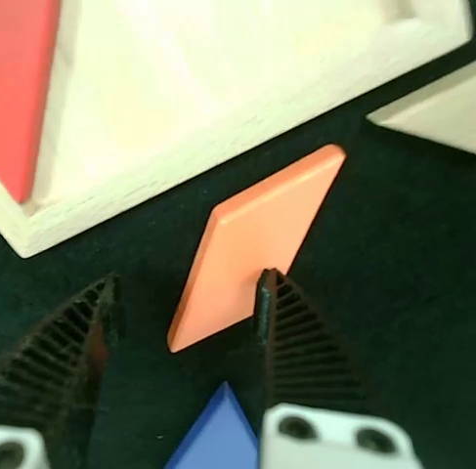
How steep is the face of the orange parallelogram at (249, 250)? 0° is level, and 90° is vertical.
7 degrees
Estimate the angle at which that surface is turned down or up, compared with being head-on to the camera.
35 degrees down
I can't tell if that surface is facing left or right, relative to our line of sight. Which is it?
Right
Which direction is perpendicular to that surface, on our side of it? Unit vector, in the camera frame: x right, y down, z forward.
[0.27, 0.53, -0.81]
